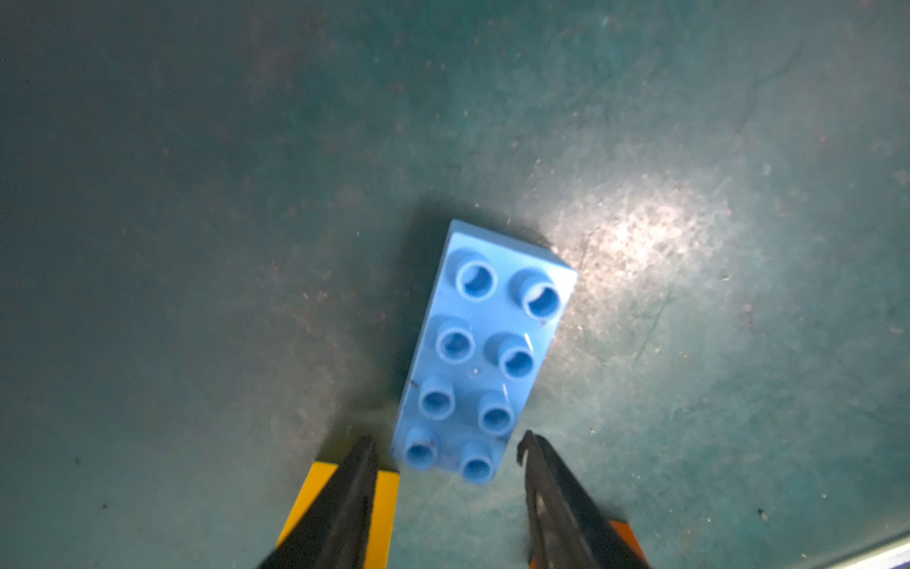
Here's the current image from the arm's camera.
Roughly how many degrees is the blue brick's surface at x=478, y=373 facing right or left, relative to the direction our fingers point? left by 4°
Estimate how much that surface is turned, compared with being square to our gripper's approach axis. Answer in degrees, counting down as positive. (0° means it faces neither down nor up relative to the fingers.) -9
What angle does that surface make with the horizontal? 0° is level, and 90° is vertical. 3°
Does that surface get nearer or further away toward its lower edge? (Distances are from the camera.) further away
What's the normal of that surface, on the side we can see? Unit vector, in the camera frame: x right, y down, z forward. [-0.06, 0.32, -0.95]
